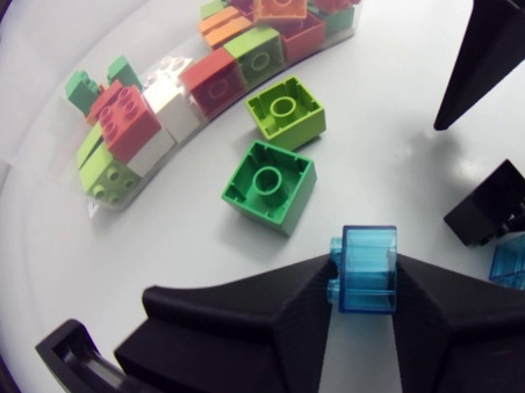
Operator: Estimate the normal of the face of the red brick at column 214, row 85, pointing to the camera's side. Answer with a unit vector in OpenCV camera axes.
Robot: (0.58, 0.68, -0.45)
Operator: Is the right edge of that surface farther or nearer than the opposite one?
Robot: farther
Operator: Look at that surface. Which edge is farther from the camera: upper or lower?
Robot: the lower edge
